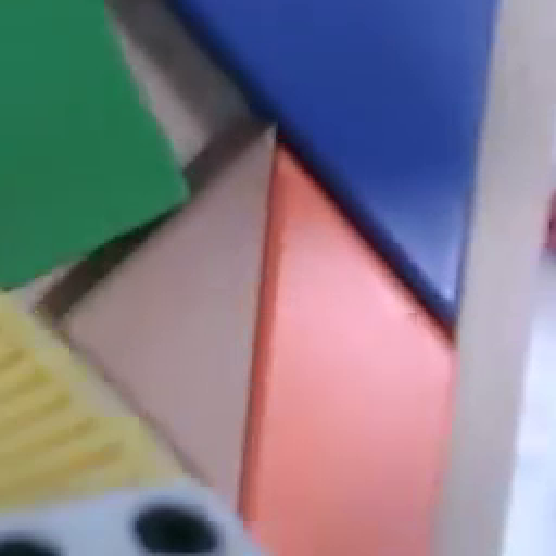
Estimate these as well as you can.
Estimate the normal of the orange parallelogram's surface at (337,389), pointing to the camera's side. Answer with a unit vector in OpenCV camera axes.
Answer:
x=0.43, y=0.33, z=-0.84
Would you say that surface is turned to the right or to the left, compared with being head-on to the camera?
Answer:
Right
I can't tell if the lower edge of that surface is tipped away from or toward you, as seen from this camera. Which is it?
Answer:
Away
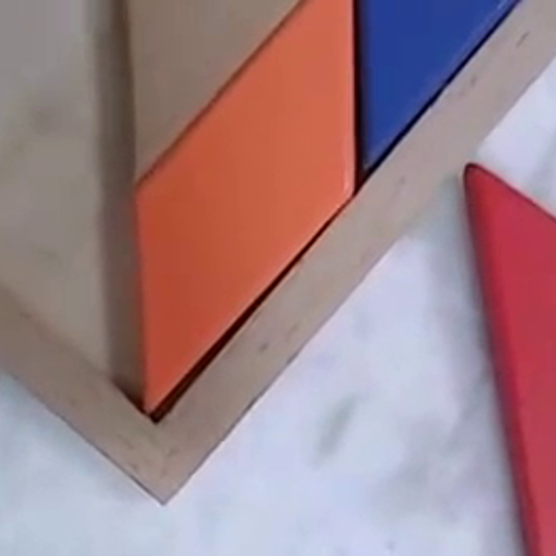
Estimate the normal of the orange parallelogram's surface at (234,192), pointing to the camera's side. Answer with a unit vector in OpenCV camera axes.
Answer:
x=0.02, y=-0.02, z=-1.00
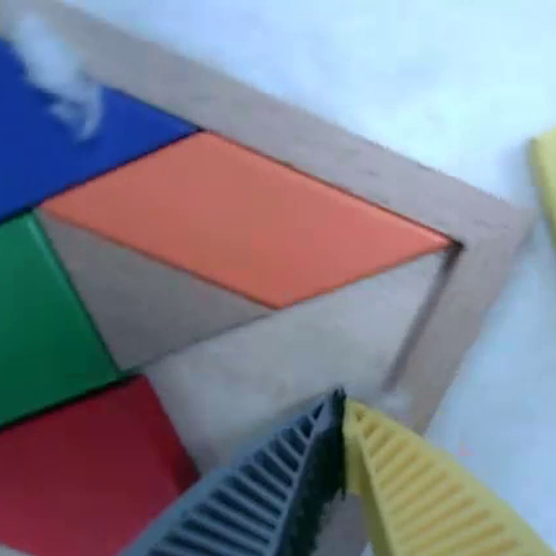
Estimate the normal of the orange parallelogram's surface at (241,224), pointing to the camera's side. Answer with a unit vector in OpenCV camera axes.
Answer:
x=-0.15, y=0.27, z=-0.95
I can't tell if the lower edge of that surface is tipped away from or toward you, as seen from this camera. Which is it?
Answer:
Away
